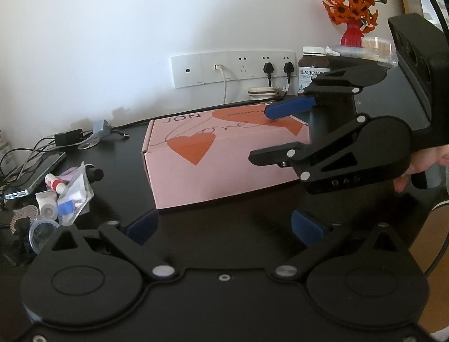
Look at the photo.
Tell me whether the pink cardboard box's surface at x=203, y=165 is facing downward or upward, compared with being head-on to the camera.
Downward

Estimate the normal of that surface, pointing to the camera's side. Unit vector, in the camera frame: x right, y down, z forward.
x=0.22, y=0.28, z=-0.93

